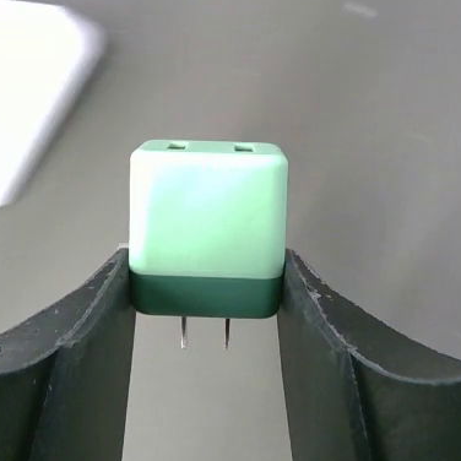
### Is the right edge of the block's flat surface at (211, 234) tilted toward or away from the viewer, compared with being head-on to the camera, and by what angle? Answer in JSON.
{"direction": "toward", "degrees": 4}

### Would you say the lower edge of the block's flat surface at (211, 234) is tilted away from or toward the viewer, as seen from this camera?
away

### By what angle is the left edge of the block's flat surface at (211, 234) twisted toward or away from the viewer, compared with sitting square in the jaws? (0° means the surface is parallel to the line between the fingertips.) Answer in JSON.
{"direction": "away", "degrees": 3}

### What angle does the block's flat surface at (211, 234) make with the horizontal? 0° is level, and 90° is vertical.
26°

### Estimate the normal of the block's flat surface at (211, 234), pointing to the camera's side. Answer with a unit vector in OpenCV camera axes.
(-0.03, 0.23, -0.97)

